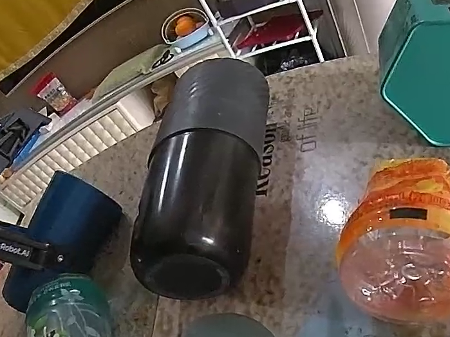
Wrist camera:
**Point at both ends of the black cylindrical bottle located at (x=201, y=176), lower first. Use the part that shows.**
(x=184, y=299) and (x=229, y=58)

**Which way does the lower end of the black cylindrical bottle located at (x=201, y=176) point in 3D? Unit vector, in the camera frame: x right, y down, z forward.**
[-0.09, 0.77, -0.63]

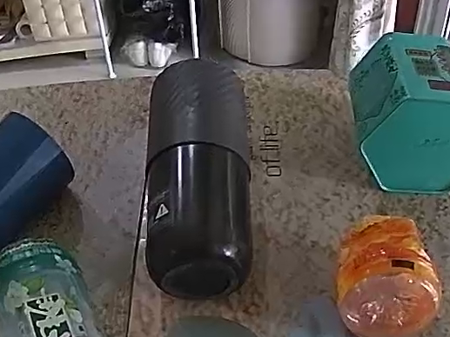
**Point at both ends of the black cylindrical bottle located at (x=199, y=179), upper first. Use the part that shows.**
(x=203, y=59) and (x=195, y=299)

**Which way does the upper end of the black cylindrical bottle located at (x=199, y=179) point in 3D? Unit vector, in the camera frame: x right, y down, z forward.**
[0.00, -0.80, 0.60]

